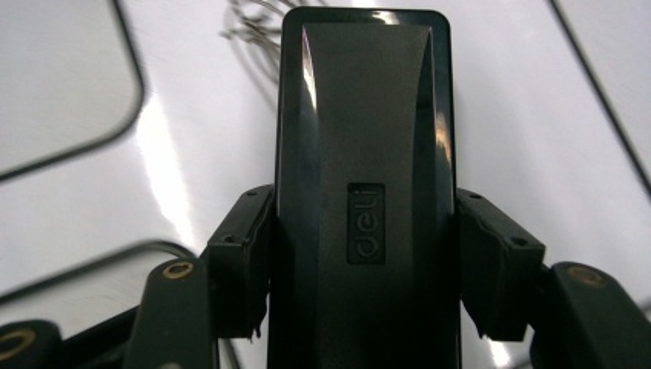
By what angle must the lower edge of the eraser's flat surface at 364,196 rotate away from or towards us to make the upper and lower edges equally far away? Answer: Turn it 6° away from us.
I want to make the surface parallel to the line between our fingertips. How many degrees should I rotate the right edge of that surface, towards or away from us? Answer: Turn it 1° away from us.
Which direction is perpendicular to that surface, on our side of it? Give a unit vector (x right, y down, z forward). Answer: [-0.01, -0.13, -0.99]
